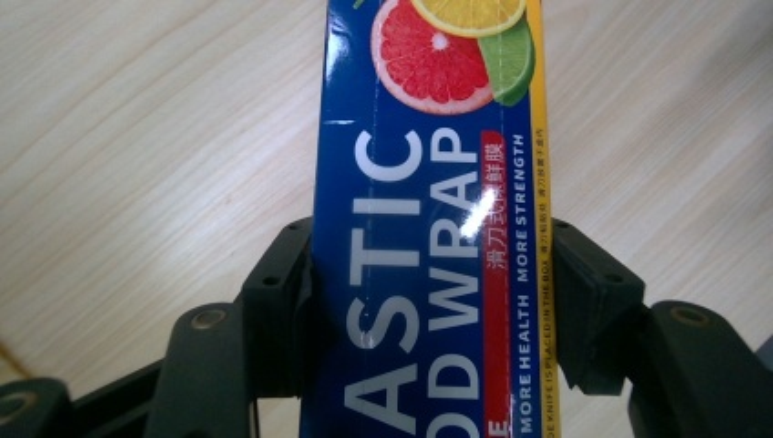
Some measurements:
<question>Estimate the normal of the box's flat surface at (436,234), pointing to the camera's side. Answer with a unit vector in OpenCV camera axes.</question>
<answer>[0.02, -0.19, -0.98]</answer>
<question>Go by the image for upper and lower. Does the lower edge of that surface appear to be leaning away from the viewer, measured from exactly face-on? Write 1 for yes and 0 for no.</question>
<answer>0</answer>
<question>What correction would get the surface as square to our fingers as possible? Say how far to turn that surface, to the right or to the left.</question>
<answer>turn it 1 degree left</answer>
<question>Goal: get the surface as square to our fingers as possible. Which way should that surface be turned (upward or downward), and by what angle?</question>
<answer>turn it 29 degrees down</answer>
